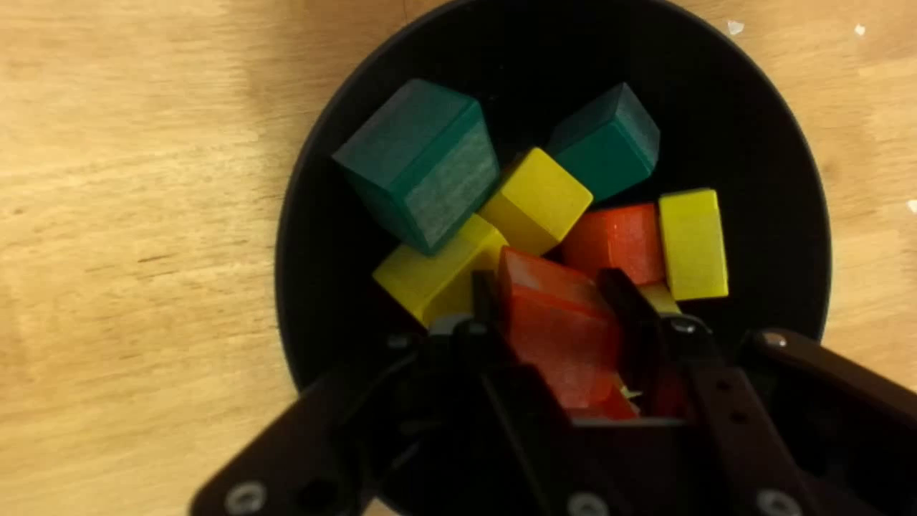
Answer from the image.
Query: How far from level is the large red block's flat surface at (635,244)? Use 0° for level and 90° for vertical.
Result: 7 degrees.
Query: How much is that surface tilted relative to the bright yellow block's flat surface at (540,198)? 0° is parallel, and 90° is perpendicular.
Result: 6 degrees.
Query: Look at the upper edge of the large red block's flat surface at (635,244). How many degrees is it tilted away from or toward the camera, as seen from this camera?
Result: Toward the camera by 4 degrees.
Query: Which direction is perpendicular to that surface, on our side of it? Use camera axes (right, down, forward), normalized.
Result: x=0.03, y=0.09, z=-1.00
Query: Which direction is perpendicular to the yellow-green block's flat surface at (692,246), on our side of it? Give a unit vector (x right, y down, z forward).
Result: x=-0.31, y=0.14, z=-0.94
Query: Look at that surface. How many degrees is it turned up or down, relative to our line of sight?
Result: Down by 7 degrees.
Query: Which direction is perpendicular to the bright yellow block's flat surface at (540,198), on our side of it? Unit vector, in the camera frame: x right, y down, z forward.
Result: x=0.13, y=0.04, z=-0.99
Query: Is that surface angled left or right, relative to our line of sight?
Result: Right.
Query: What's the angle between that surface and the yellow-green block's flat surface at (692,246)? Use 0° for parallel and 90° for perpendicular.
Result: 26 degrees.
